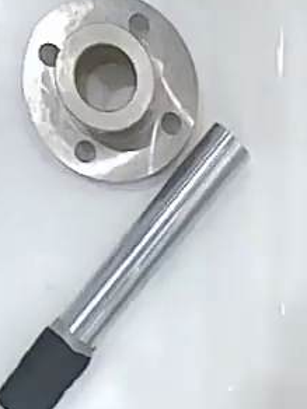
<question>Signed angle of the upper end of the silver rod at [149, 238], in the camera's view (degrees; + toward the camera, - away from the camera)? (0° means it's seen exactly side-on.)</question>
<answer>4</answer>
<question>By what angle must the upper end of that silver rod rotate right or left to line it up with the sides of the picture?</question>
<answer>turn it left by 39°</answer>
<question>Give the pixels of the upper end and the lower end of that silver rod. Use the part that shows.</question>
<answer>[233, 135] and [68, 341]</answer>
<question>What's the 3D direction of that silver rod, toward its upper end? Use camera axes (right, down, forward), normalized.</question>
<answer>(0.63, -0.77, -0.03)</answer>
